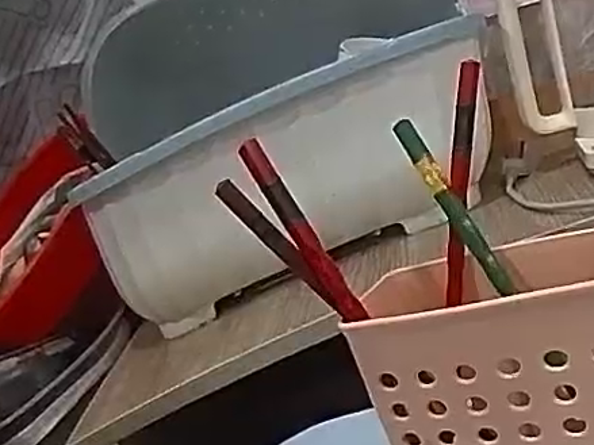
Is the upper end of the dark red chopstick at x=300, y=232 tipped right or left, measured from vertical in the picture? left
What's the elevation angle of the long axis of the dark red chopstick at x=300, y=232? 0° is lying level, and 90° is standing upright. 73 deg
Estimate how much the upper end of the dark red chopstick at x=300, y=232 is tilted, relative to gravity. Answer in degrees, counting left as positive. 14
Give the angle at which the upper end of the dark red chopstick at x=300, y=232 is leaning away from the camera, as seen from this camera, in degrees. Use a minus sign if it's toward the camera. 1
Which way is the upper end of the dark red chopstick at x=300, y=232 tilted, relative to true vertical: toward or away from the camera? away from the camera
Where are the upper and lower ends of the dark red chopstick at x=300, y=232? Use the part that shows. x=245, y=139 and x=359, y=323
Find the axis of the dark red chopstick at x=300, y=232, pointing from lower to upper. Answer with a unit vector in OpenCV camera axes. x=-0.57, y=-0.82, z=0.02
